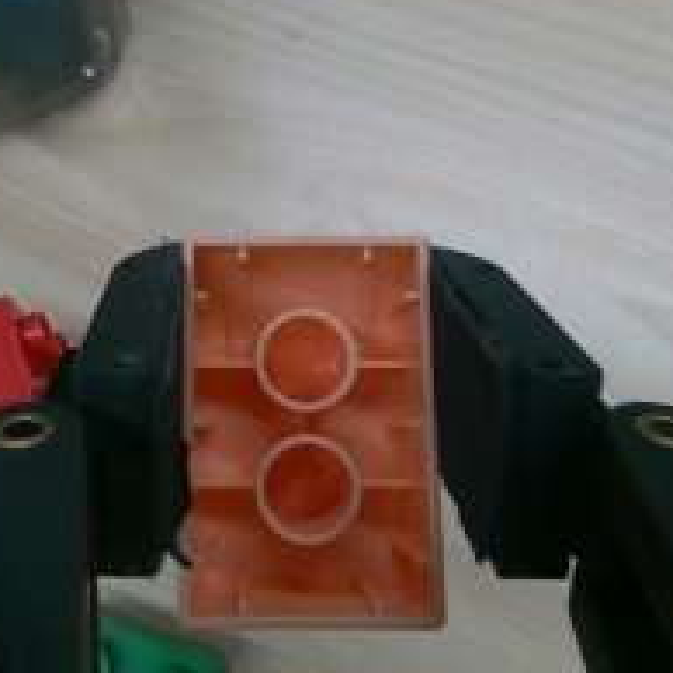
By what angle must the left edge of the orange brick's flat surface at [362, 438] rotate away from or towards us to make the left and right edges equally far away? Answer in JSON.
{"turn": "away", "degrees": 8}
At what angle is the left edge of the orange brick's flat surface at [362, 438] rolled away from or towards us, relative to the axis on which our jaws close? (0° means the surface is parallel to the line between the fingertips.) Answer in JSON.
{"direction": "away", "degrees": 2}
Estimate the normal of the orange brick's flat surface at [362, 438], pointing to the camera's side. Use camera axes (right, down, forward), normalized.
(0.10, -0.10, -0.99)
